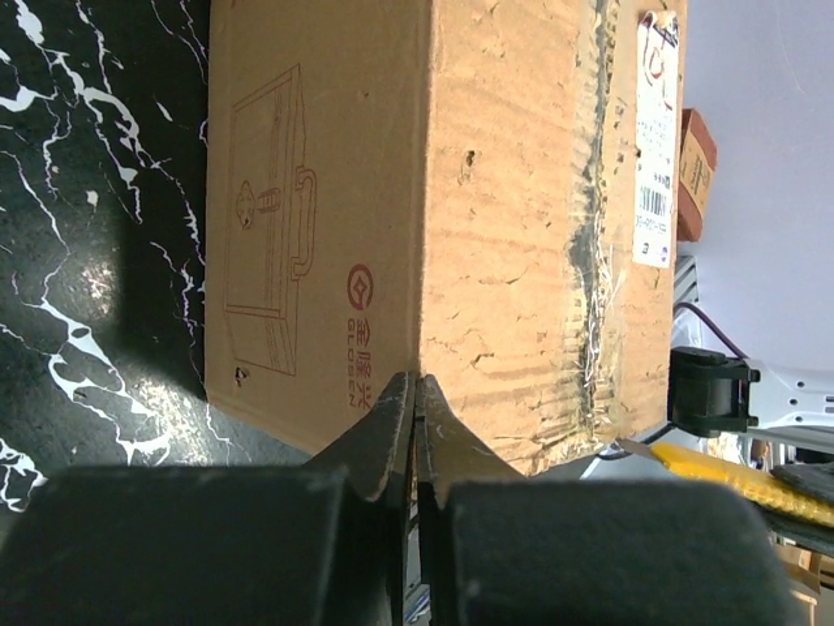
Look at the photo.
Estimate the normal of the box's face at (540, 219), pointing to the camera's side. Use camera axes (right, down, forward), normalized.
(0.67, 0.04, -0.74)

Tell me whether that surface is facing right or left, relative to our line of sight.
right

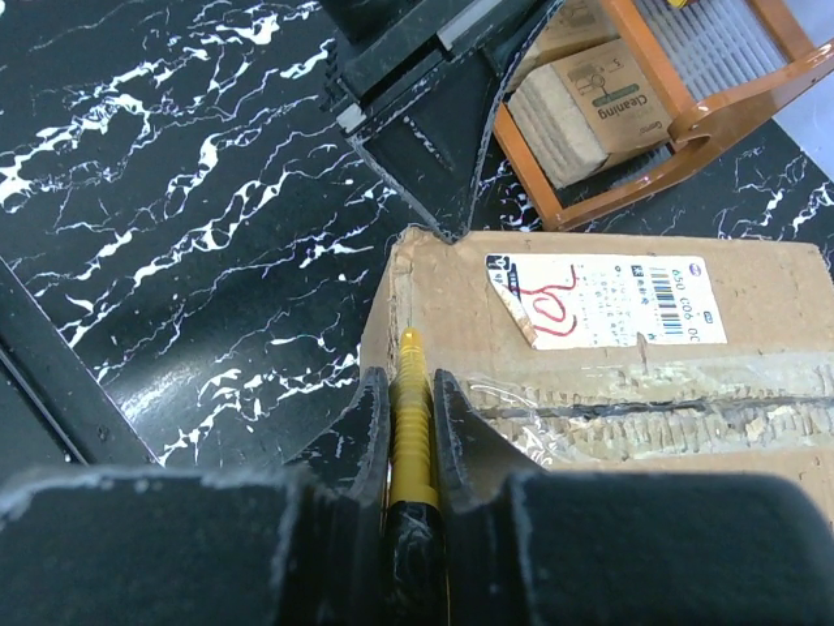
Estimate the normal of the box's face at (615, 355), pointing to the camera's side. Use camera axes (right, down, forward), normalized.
(0.18, -0.29, -0.94)

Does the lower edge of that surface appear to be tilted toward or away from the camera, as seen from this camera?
toward

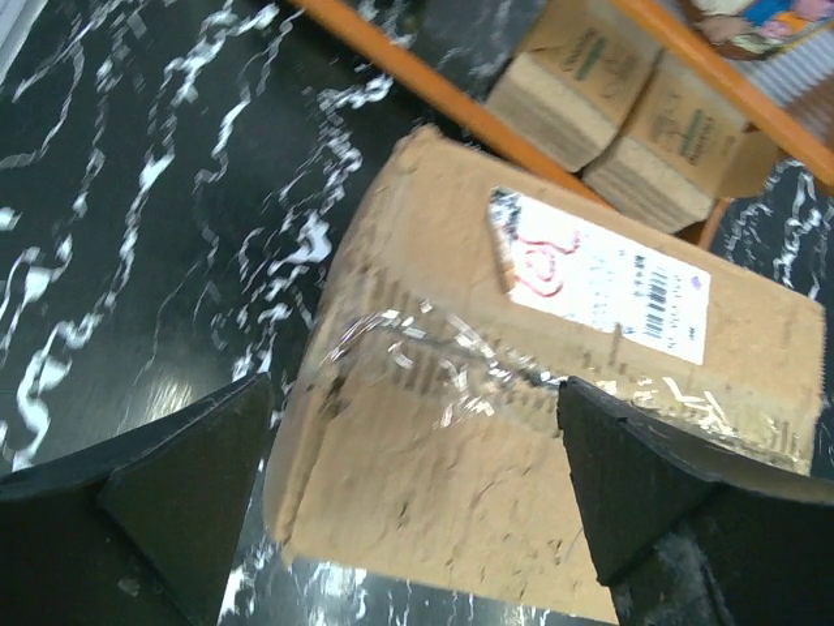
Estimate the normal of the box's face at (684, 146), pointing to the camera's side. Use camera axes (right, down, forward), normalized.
(0.27, -0.12, -0.95)

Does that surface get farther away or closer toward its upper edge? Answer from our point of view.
farther away

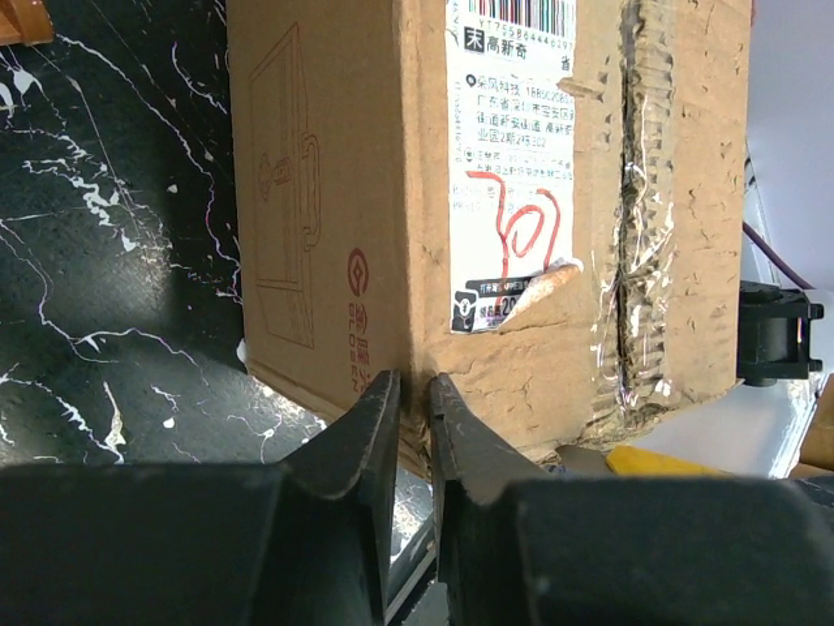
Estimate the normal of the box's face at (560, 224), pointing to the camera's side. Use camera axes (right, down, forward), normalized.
(0.54, 0.08, -0.84)

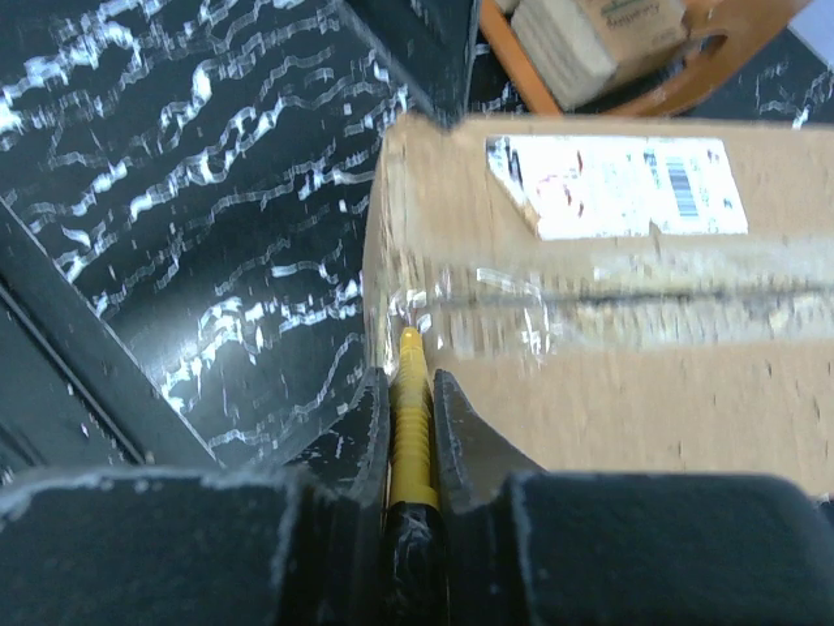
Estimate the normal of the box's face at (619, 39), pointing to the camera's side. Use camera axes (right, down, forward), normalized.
(0.10, -0.20, -0.97)

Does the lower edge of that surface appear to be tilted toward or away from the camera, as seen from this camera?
toward

